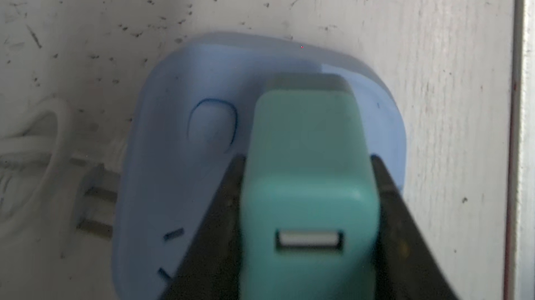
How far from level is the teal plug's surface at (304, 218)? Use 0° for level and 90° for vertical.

15 deg

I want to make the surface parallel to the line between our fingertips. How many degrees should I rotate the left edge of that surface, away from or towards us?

0 deg

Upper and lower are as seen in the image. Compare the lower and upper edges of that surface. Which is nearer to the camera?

upper

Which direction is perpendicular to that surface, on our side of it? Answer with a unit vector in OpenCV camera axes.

(-0.07, 0.61, -0.79)

